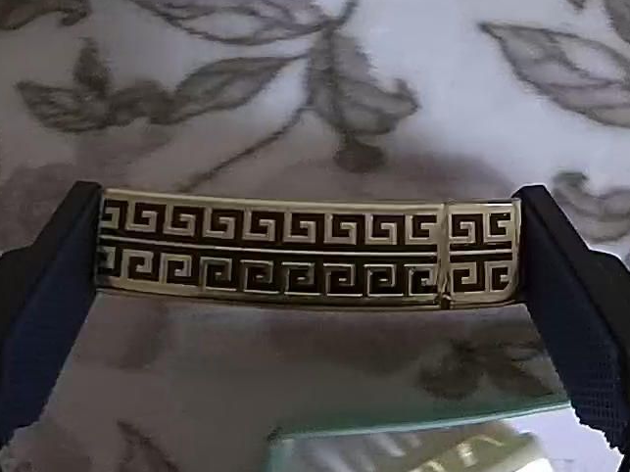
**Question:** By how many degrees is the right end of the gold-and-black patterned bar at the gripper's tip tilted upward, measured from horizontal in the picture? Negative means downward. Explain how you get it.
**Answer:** Ends: right x=519, y=252; left x=97, y=241
Result: -2

